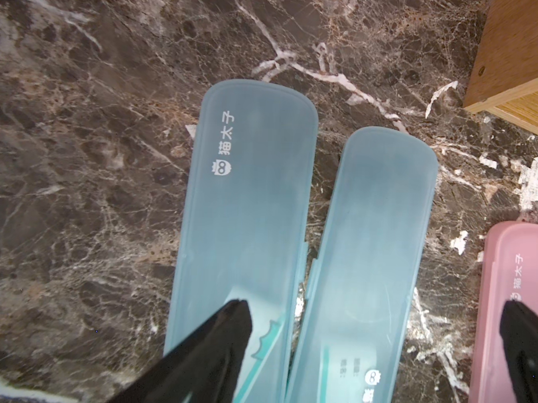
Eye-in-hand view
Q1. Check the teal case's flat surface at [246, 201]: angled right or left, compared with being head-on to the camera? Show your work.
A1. Normal (right, down, forward): [-0.10, 0.12, -0.99]
Result: left

